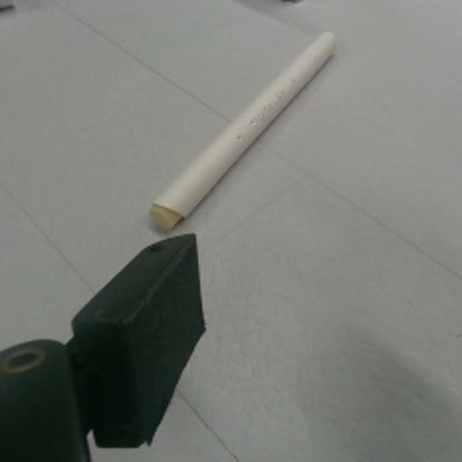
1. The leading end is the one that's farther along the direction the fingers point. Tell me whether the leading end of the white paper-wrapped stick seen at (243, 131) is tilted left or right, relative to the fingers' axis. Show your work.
Ends: upper (333, 36); lower (156, 224)
Axis, lower to upper (right, down, forward): x=0.55, y=-0.70, z=0.46
Fingers: x=0.17, y=-0.29, z=0.94
Result: Right
